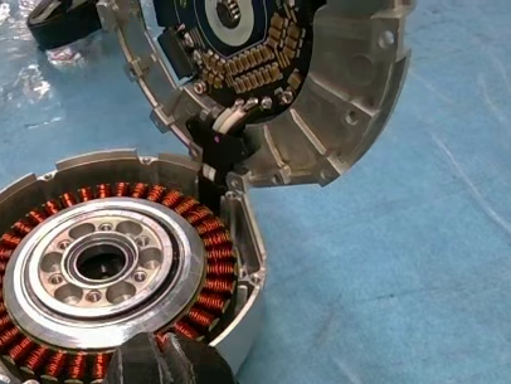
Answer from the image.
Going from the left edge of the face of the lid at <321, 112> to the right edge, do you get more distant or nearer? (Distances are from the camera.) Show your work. Normal (right, down, forward): (-0.68, 0.34, -0.65)
Result: Nearer
